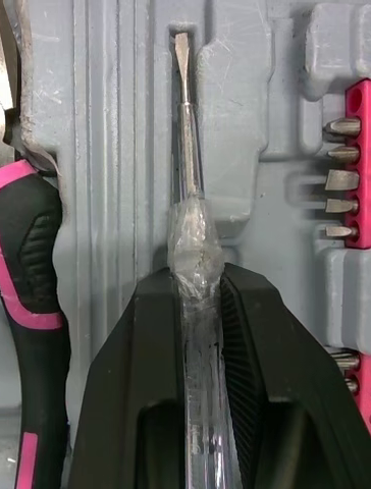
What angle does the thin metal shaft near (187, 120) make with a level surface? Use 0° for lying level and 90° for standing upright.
2 deg

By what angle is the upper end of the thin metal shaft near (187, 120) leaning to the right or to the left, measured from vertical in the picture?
3 deg to the left

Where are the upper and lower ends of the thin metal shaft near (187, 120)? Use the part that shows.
(182, 32) and (192, 199)

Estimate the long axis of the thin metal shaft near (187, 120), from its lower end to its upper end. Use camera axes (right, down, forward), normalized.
[-0.06, -1.00, 0.00]

